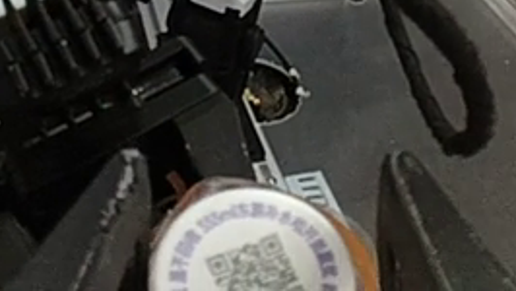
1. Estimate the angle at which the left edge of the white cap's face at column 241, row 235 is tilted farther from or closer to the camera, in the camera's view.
2 degrees farther.
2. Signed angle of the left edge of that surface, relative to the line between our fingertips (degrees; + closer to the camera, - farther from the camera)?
-1
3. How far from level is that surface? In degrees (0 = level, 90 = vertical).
23 degrees.
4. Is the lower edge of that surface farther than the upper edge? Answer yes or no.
No.
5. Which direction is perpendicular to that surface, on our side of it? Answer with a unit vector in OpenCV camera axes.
[-0.02, -0.35, -0.94]
